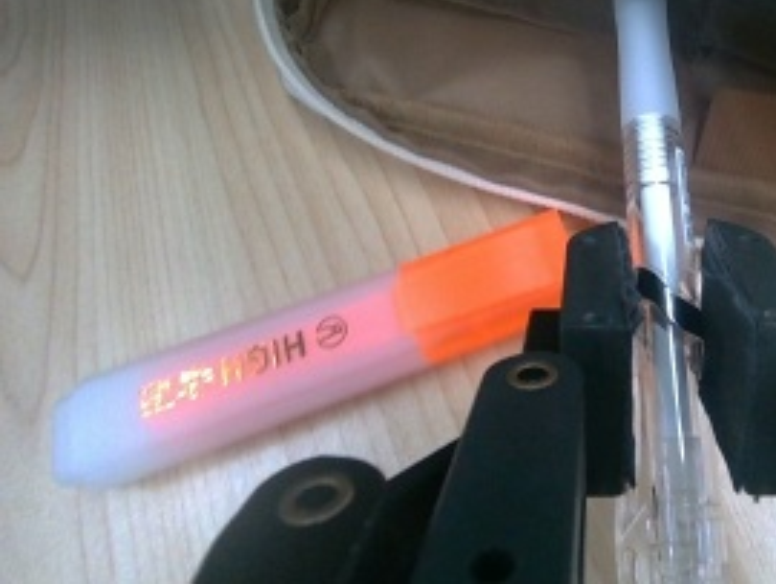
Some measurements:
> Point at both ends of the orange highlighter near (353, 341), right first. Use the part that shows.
(574, 255) and (50, 460)
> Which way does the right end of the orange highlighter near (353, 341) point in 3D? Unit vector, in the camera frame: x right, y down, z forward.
x=0.90, y=-0.36, z=-0.26
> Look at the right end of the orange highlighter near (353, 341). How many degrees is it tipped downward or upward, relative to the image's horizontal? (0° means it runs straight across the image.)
Upward by 21 degrees
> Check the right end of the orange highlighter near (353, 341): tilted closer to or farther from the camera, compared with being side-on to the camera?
Closer to the camera
